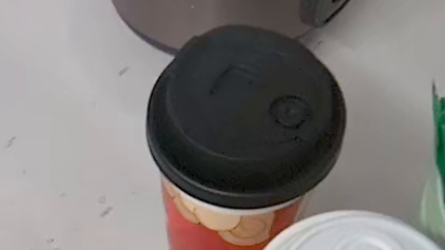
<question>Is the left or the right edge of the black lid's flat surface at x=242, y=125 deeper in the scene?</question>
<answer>Right</answer>
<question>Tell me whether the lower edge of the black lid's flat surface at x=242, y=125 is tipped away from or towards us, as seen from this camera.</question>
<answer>Towards</answer>
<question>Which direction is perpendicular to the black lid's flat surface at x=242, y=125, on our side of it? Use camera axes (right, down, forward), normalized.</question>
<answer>(0.09, -0.62, -0.78)</answer>
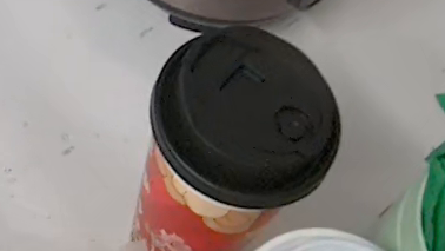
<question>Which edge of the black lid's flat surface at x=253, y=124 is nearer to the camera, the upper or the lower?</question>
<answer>Lower</answer>
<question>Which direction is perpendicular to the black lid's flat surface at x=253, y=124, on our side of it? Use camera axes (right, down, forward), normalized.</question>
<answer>(0.27, -0.51, -0.82)</answer>
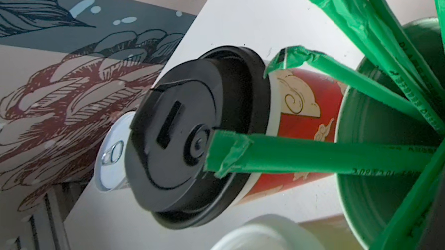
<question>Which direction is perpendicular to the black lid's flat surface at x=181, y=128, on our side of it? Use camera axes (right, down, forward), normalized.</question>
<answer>(-0.82, -0.08, -0.57)</answer>
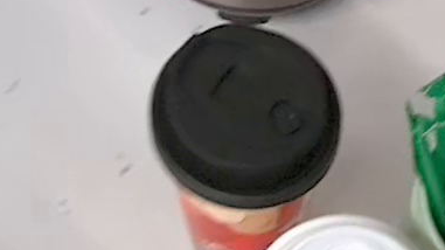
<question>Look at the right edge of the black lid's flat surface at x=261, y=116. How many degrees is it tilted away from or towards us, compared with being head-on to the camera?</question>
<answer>Away by 4°</answer>
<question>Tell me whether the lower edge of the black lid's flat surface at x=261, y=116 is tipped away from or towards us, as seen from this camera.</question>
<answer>Towards</answer>
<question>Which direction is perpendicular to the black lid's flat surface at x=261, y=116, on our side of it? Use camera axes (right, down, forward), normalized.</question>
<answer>(0.01, -0.51, -0.86)</answer>
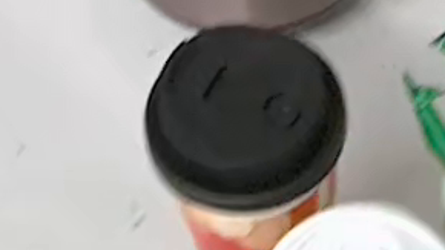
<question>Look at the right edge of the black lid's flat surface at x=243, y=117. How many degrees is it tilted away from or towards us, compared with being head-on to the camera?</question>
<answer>Towards by 7°</answer>
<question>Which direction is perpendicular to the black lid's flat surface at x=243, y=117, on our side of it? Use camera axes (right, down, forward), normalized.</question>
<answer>(-0.11, -0.57, -0.81)</answer>
